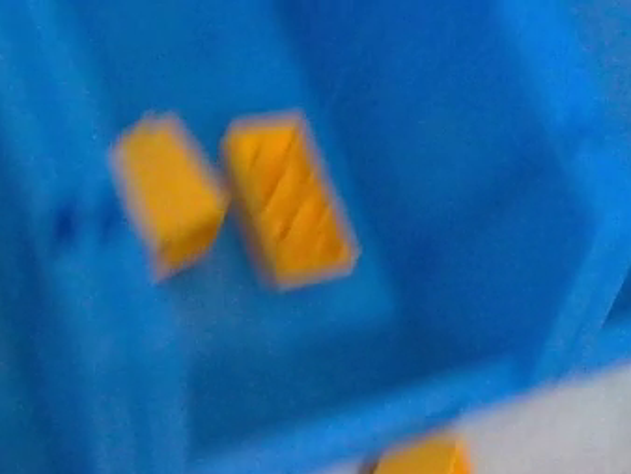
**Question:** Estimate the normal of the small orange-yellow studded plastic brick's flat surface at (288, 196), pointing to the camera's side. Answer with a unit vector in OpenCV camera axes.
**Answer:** x=0.28, y=-0.46, z=-0.84

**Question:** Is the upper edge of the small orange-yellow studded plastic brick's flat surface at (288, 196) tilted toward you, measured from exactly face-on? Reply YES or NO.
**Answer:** NO

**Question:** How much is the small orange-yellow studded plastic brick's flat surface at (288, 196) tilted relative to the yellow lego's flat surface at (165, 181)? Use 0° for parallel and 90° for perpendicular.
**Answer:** 4°.

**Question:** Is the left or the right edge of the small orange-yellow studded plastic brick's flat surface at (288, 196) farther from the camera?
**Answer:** The right edge.

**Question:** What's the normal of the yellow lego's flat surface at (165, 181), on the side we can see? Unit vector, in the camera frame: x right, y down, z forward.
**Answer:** x=0.35, y=-0.47, z=-0.81

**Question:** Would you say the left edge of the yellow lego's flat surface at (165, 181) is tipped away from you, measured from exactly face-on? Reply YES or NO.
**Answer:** NO

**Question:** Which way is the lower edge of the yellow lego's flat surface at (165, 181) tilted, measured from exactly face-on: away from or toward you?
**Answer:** Toward me.

